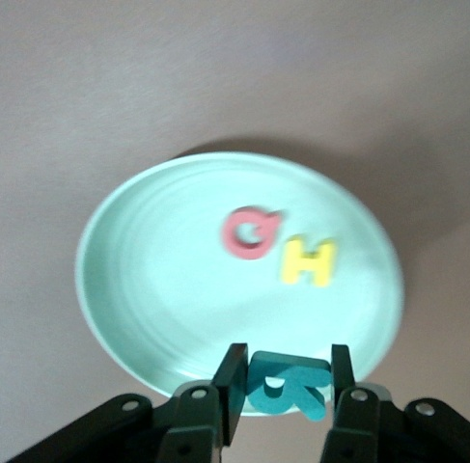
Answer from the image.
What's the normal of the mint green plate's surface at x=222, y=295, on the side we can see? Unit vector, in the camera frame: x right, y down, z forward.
[-0.20, 0.44, -0.88]
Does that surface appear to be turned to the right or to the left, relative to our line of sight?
left
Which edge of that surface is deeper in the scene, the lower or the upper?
lower
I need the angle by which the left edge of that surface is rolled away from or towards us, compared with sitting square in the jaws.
1 deg away
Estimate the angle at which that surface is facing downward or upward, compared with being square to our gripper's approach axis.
22 deg down
